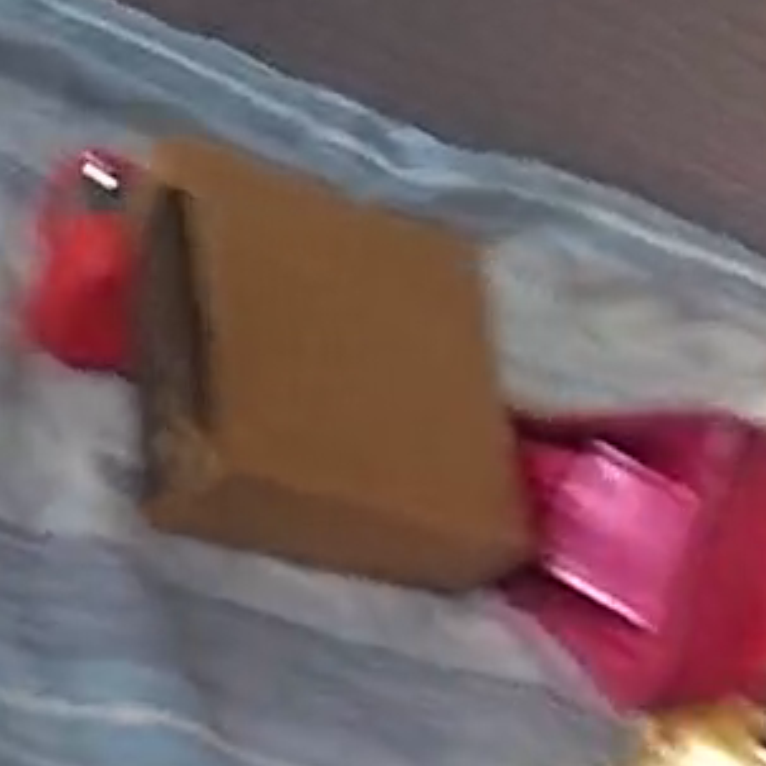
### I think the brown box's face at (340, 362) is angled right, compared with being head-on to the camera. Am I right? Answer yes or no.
Yes.

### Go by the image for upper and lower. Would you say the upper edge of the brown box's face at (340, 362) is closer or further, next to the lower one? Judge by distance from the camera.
Further.

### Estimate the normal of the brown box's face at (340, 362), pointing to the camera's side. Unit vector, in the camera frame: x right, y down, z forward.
(0.59, -0.49, -0.64)

